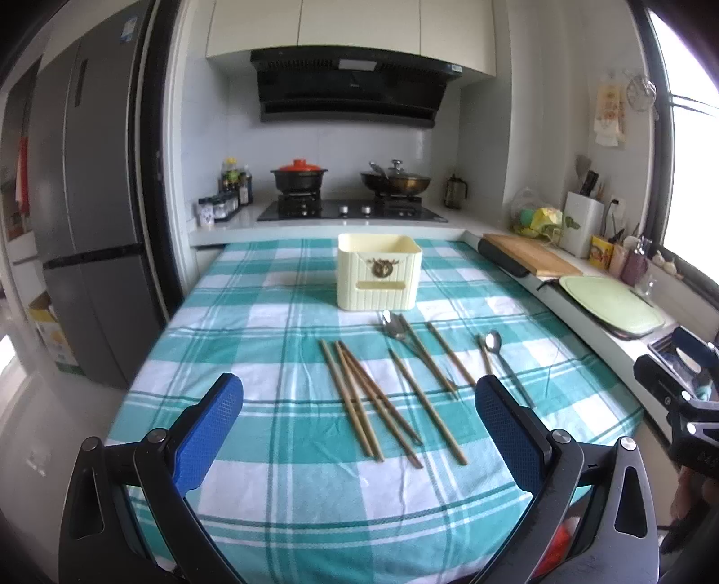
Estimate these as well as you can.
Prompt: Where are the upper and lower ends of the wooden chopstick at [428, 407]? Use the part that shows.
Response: [389, 349] and [466, 464]

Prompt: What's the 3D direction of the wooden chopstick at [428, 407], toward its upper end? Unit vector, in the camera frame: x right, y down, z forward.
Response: (-0.32, -0.45, 0.84)

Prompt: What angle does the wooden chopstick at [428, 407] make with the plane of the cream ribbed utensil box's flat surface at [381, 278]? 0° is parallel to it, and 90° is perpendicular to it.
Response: 76°

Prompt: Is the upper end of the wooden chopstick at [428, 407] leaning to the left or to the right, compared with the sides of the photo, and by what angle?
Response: 34° to the left

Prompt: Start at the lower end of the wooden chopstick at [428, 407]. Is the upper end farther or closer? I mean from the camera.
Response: Farther

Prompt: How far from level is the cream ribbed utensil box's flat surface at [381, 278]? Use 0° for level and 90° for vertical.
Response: 89°

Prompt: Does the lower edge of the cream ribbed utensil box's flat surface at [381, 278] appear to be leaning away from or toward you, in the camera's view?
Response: Away from me

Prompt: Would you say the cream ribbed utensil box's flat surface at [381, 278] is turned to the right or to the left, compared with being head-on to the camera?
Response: To the right

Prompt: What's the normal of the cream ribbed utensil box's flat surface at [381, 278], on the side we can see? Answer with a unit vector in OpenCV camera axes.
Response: (0.08, 0.48, -0.87)

